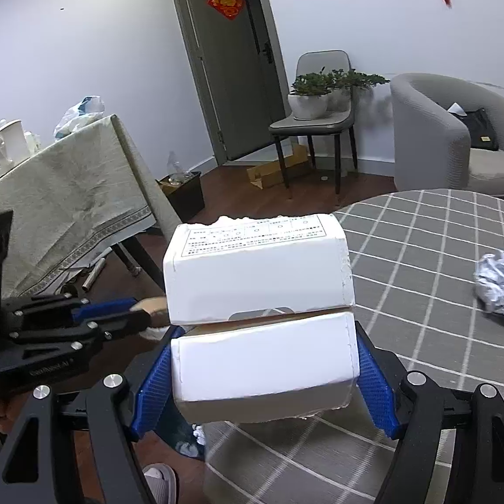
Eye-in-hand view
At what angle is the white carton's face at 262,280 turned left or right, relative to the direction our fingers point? left by 2°
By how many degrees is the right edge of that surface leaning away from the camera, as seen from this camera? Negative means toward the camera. -2
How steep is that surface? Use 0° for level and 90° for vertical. 50°
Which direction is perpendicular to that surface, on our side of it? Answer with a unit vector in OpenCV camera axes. [-0.08, -0.07, -0.99]
